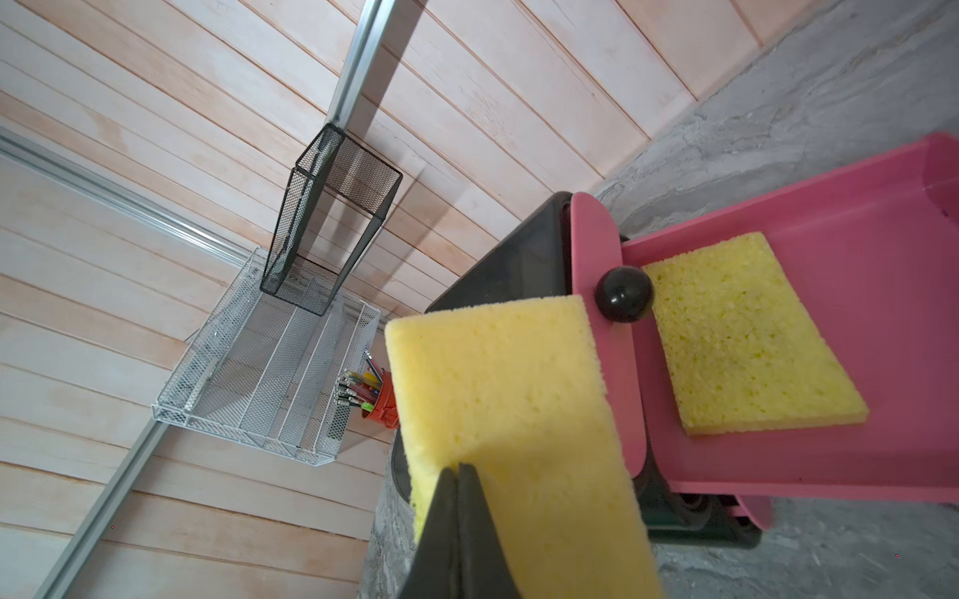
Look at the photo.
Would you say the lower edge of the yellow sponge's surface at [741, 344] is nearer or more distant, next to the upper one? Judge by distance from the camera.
Nearer.
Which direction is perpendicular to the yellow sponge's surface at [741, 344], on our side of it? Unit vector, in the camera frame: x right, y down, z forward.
(-0.65, -0.47, -0.60)
